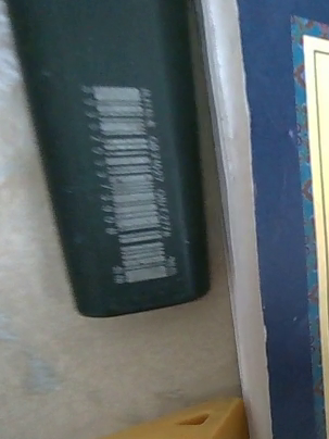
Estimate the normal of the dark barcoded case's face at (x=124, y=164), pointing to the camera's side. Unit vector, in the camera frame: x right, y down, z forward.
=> (-0.04, 0.11, -0.99)
